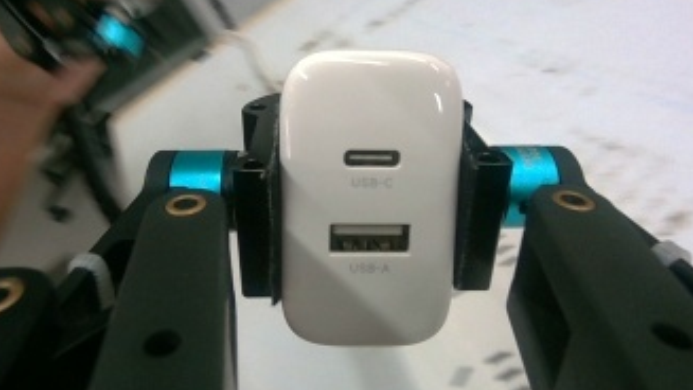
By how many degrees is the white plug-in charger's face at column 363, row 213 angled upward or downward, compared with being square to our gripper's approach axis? up by 9°
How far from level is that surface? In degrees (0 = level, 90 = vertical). 59°
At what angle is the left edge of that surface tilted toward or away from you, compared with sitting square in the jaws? away by 5°
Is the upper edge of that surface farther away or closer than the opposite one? closer
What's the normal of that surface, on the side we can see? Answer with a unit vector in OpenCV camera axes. (-0.02, 0.24, -0.97)
